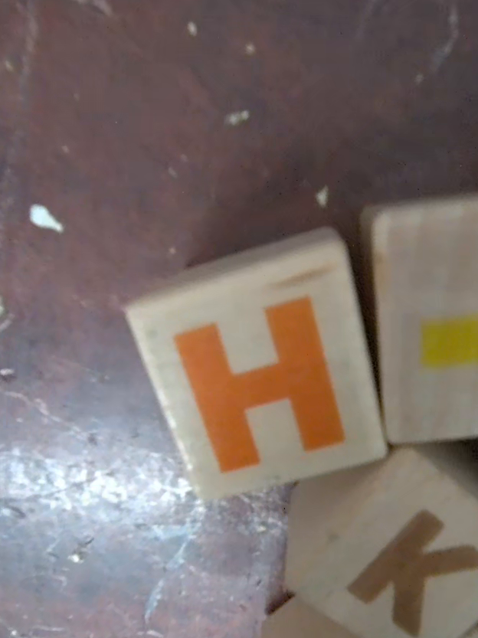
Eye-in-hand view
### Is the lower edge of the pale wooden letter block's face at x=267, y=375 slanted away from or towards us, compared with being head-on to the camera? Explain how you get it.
Normal (right, down, forward): x=-0.15, y=0.20, z=-0.97
Result: away

